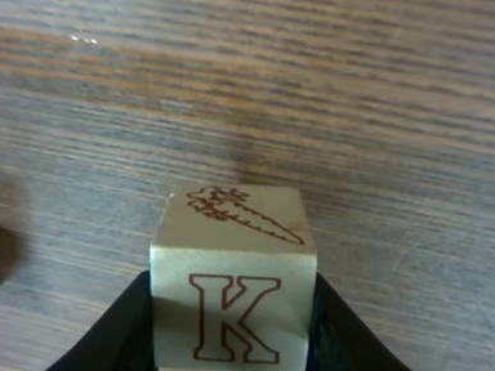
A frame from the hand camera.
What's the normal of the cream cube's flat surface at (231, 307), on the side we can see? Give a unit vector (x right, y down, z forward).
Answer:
x=0.01, y=0.34, z=-0.94
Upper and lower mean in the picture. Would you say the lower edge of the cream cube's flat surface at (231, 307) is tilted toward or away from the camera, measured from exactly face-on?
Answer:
Away.
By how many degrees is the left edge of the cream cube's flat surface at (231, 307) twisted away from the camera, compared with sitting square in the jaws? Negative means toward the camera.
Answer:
1
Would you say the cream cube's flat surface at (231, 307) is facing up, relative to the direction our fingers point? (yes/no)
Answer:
Yes.
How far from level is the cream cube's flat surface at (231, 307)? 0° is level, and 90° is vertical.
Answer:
11°.
